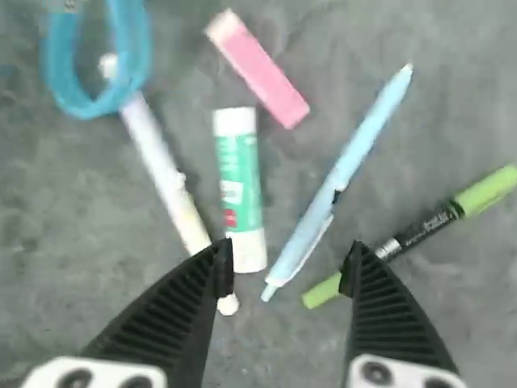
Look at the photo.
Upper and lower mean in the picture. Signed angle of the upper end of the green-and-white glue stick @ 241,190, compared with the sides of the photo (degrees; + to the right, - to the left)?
-6
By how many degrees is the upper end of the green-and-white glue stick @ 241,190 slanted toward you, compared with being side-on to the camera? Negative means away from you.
5
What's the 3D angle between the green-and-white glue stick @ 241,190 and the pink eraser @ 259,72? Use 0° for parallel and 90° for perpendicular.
34°
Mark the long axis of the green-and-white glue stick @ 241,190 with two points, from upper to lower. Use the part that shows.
232,106 and 250,273
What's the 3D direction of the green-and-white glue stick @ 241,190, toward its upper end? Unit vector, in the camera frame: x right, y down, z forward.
x=-0.10, y=-0.99, z=-0.09
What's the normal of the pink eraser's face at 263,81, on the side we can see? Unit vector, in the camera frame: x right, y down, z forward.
x=0.12, y=0.14, z=-0.98
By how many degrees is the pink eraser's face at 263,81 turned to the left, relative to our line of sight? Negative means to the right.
-8
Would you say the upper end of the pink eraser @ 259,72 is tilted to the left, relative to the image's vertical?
yes
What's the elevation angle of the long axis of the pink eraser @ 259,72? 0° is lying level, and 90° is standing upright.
3°
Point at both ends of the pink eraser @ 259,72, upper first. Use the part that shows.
216,16 and 298,123
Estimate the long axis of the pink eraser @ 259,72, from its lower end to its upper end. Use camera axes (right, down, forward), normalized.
x=-0.63, y=-0.75, z=-0.20
